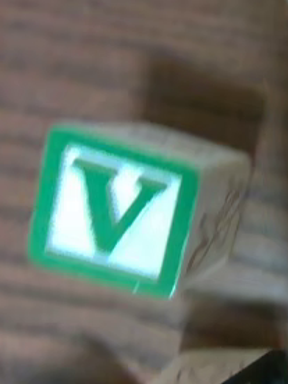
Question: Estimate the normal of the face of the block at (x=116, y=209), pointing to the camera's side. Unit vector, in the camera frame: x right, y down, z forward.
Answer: [-0.48, 0.14, -0.86]

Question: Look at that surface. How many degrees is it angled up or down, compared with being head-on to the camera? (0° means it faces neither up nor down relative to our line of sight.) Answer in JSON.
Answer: {"direction": "down", "degrees": 12}

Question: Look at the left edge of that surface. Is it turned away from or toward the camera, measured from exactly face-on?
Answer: away

